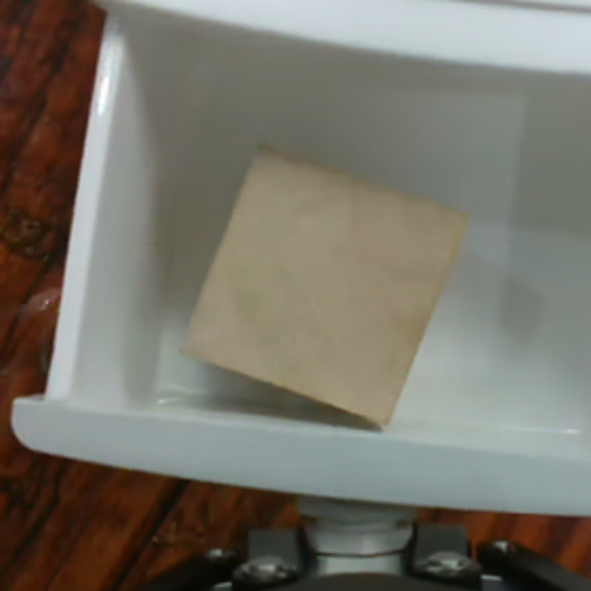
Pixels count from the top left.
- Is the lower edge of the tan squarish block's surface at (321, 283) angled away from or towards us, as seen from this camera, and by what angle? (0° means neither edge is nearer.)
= towards by 4 deg
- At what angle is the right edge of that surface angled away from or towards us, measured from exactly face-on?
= 0 deg
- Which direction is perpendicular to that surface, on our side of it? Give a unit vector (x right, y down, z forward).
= x=-0.02, y=-0.05, z=-1.00
